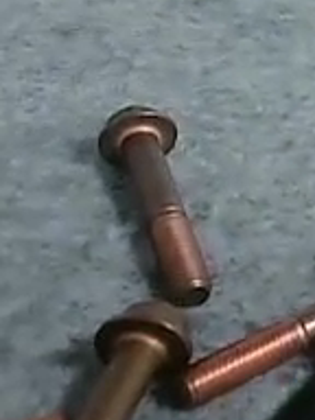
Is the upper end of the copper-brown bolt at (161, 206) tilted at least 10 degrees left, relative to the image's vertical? yes
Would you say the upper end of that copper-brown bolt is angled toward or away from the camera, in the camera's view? away
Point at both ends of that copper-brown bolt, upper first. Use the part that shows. (127, 107) and (195, 306)
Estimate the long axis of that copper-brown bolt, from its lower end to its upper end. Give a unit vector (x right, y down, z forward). (-0.21, -0.63, 0.75)
